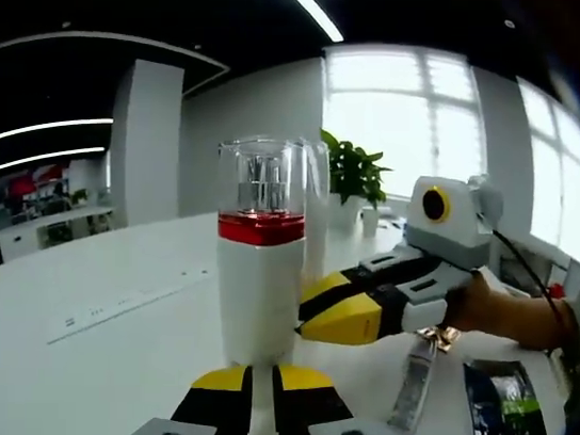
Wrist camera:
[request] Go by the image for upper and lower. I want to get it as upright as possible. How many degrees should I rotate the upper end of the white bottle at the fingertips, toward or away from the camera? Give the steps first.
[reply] Ends: upper 262,138; lower 259,364
Axis, lower to upper (right, down, forward): [0.03, -1.00, -0.04]
Up: [0.06, -0.99, -0.14]
Result: turn it 6 degrees toward the camera
